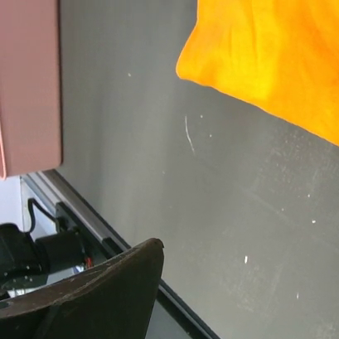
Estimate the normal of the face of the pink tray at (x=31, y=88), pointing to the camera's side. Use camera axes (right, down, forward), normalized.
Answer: [0.67, 0.40, -0.62]
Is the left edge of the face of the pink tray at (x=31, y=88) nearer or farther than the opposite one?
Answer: nearer
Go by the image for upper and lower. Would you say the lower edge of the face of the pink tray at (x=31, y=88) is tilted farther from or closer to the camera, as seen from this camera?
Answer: farther
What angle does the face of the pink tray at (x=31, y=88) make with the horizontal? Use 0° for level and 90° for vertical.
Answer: 82°
